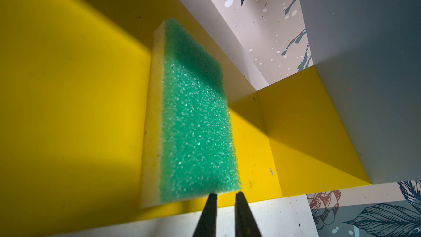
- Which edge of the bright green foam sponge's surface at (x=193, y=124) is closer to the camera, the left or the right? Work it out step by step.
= Normal (right, down, forward): [0.76, -0.31, -0.57]
Result: The left edge.
